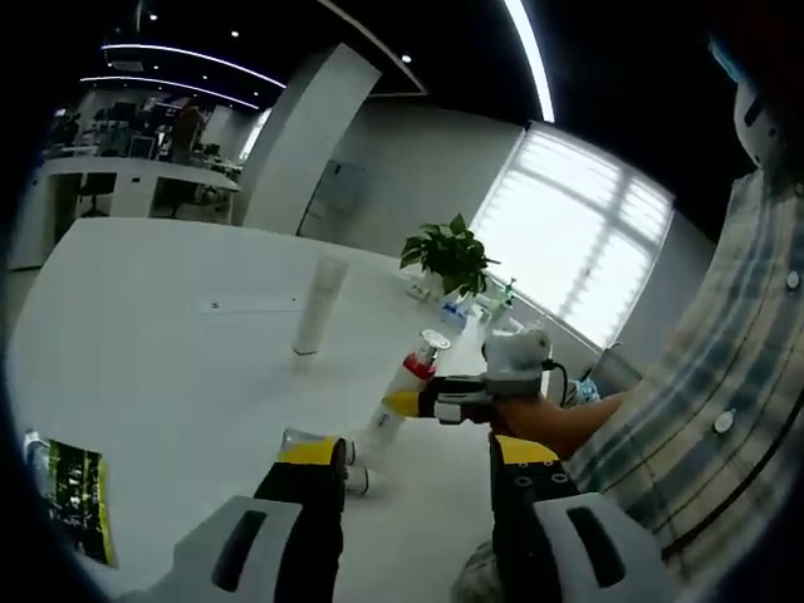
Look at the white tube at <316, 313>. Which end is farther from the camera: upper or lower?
The lower end.
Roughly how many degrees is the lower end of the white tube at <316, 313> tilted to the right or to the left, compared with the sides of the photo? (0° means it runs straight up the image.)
19 degrees to the left.
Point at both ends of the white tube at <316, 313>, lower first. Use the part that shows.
<299, 370> and <337, 256>
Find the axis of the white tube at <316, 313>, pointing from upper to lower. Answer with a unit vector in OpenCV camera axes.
[-0.42, 0.87, 0.26]
